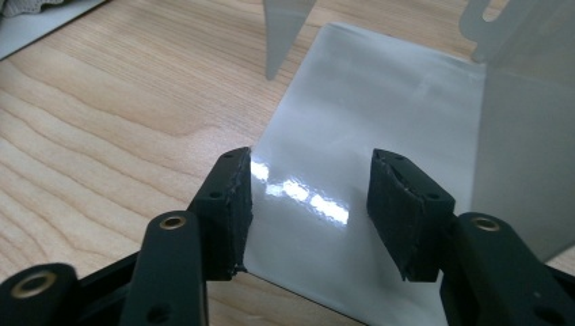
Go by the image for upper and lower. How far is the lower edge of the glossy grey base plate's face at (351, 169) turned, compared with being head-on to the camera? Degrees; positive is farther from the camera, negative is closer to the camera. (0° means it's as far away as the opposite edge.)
-29

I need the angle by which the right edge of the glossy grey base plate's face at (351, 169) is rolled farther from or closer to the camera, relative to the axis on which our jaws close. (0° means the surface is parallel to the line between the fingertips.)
1 degree farther

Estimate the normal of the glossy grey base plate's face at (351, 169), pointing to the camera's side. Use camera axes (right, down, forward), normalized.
(0.03, -0.48, -0.87)

